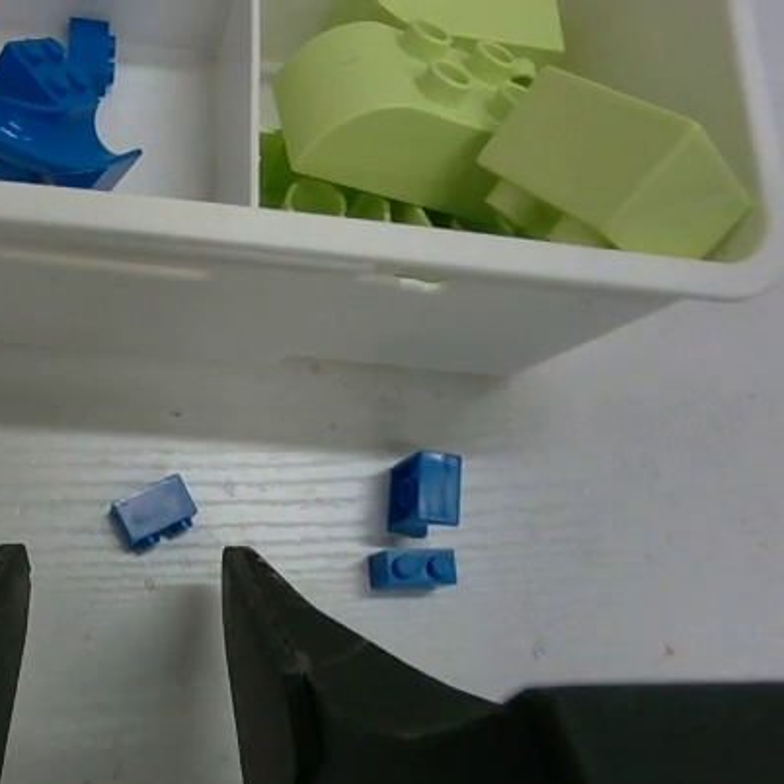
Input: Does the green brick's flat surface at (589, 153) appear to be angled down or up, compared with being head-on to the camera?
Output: Up.
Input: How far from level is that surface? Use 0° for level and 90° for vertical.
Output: 56 degrees.
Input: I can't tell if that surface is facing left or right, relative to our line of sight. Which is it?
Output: Left.
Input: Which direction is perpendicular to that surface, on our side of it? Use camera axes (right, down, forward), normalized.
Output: x=-0.54, y=-0.21, z=-0.81
